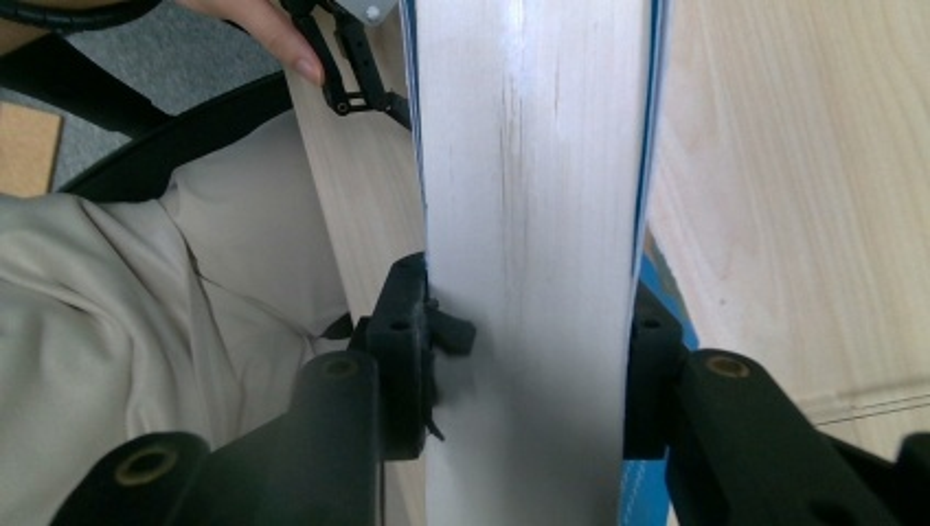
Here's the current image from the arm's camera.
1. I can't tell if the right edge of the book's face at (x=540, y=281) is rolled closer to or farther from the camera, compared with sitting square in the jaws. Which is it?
closer
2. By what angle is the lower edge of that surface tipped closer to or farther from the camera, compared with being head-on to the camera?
13 degrees farther
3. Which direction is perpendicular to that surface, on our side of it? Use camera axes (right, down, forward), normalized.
x=-0.21, y=0.18, z=-0.96
